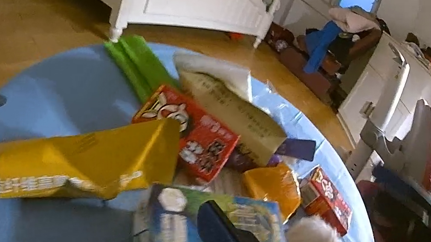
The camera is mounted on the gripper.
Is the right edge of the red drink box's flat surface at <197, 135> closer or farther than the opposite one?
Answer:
Farther.
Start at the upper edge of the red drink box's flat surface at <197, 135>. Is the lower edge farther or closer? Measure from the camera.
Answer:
Closer.
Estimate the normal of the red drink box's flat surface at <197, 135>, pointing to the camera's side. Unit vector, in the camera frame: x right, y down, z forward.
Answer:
(0.25, -0.36, -0.90)
